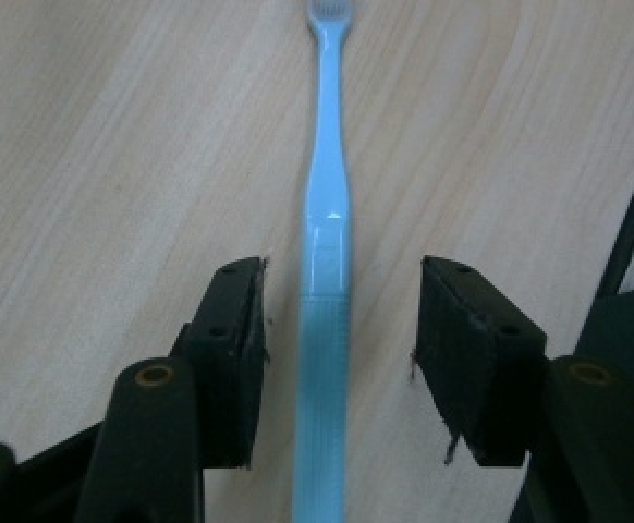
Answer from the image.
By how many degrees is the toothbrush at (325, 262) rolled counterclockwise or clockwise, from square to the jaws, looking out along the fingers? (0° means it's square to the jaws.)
2° clockwise
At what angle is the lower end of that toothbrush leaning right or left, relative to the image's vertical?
1° left
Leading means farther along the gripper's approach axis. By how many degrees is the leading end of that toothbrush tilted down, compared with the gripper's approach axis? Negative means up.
-65
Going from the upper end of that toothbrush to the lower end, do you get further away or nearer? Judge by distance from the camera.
nearer
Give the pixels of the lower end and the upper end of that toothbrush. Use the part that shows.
(319, 522) and (330, 1)
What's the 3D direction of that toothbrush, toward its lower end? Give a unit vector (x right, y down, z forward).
(-0.02, 0.99, -0.13)
